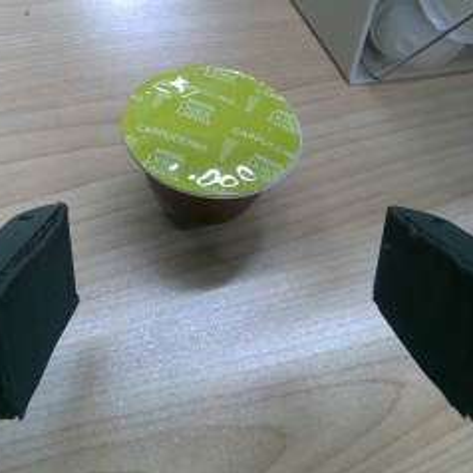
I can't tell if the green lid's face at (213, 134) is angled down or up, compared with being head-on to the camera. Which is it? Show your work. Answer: Normal (right, down, forward): (0.17, -0.49, -0.85)
Result: up
